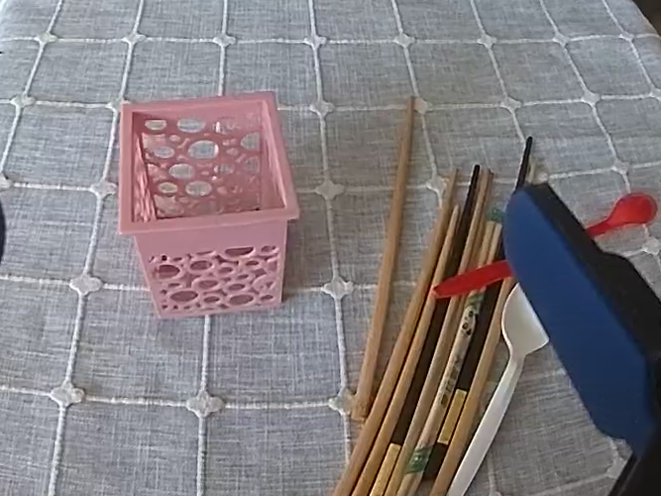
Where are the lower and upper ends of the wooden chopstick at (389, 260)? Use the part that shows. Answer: (357, 421) and (412, 96)
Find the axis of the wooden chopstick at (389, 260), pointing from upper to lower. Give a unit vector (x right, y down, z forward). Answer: [-0.19, 0.83, -0.52]
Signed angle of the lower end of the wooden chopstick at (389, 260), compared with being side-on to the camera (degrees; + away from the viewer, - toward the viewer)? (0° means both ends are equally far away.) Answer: -34
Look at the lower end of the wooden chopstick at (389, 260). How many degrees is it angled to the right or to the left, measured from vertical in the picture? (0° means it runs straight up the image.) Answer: To the left by 10°.
